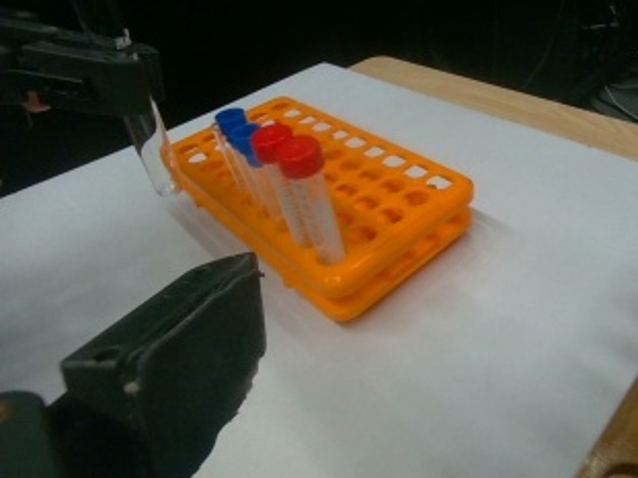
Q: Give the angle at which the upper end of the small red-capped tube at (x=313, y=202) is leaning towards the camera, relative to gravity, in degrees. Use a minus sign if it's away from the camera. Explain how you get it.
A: Ends: upper (x=292, y=137); lower (x=334, y=264)
Axis, lower to upper (right, down, forward): x=-0.23, y=-0.69, z=-0.69
Up: x=-0.26, y=-0.74, z=-0.62
Result: 5
